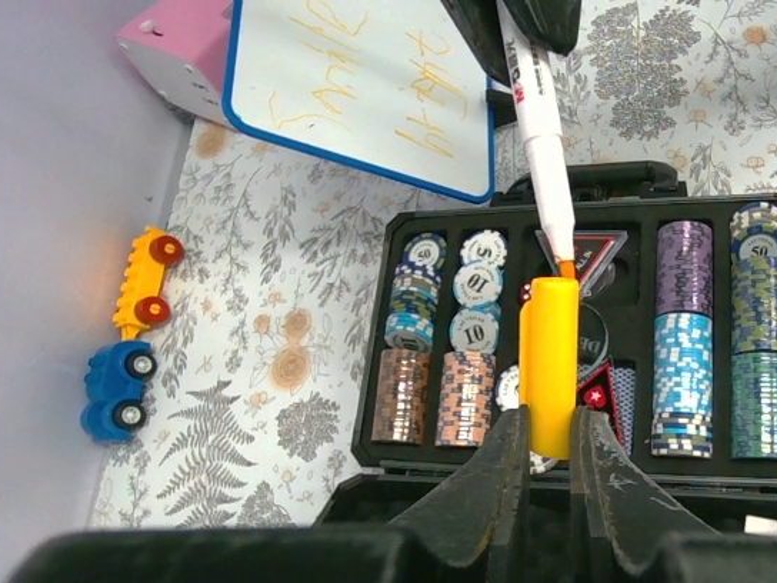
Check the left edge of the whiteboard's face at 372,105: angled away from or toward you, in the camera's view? Toward.
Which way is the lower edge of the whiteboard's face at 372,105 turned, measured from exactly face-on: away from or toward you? Toward.
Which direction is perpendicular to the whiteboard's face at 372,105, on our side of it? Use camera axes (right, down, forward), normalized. [0.39, -0.34, -0.86]
